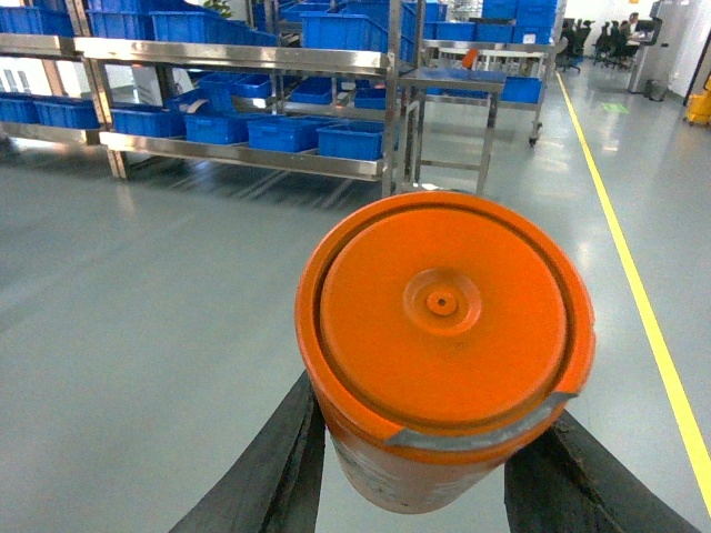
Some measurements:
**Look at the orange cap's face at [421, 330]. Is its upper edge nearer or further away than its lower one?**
Further away

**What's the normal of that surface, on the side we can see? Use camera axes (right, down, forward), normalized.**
[-0.06, -0.35, -0.93]

